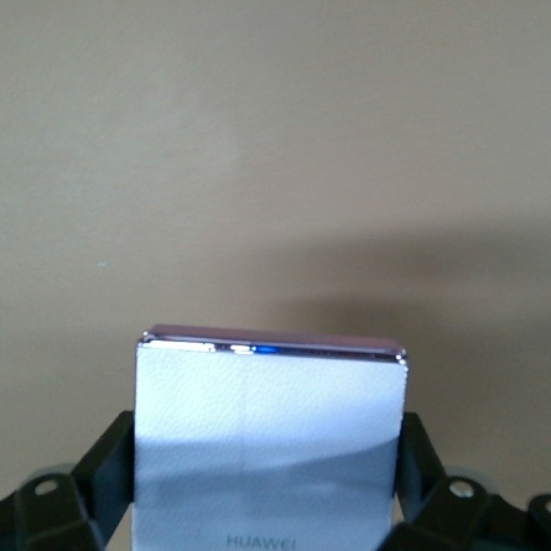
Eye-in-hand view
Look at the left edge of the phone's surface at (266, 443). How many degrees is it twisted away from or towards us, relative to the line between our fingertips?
0 degrees
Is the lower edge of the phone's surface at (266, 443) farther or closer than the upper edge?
farther
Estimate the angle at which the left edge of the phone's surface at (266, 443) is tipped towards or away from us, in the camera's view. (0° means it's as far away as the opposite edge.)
4 degrees away
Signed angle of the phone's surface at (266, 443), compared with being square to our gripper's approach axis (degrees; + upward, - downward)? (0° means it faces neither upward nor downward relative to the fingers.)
2
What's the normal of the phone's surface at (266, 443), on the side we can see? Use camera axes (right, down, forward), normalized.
x=-0.06, y=0.13, z=-0.99
